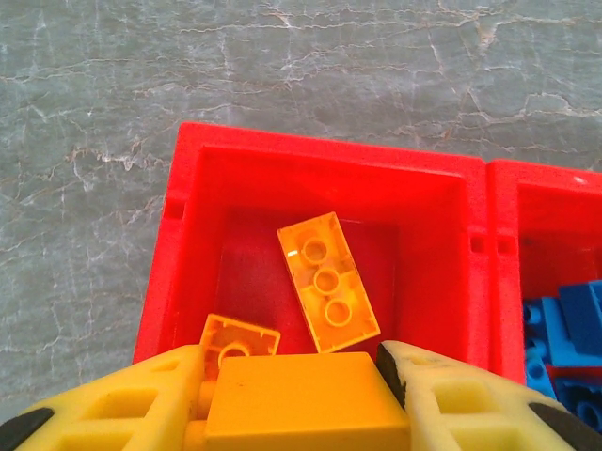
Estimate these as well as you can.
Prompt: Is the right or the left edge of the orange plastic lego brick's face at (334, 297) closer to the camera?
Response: the left edge

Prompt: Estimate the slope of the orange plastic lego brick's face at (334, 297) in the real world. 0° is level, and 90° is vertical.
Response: 1 degree

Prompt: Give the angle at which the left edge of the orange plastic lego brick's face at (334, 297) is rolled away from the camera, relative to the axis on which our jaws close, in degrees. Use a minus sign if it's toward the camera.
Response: -6

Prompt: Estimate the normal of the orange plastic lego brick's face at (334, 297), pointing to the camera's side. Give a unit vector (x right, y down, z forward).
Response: x=0.09, y=-0.24, z=-0.97

